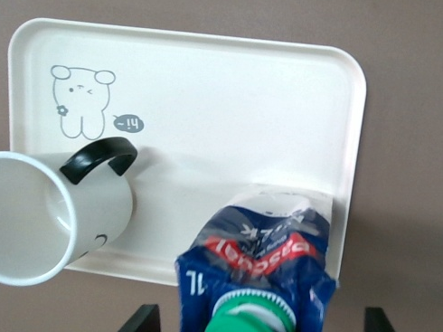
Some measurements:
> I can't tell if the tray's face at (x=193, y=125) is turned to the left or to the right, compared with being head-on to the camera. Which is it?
left
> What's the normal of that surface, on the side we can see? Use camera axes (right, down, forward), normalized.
x=-0.27, y=0.10, z=-0.96
